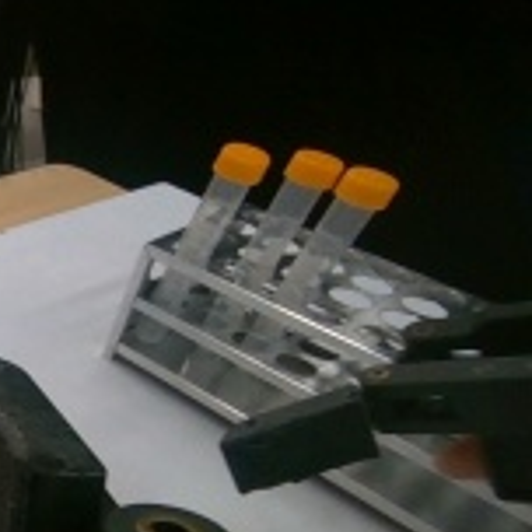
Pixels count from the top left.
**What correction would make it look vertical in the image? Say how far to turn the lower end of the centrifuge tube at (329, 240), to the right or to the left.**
Turn it right by 36 deg.

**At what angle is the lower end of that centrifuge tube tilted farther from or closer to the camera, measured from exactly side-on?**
Farther by 23 deg.

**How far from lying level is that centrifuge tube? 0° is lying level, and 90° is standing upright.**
83 deg.

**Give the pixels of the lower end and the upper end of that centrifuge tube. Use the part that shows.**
(282, 304) and (380, 170)

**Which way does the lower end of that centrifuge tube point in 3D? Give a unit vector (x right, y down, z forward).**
[-0.44, 0.78, 0.43]

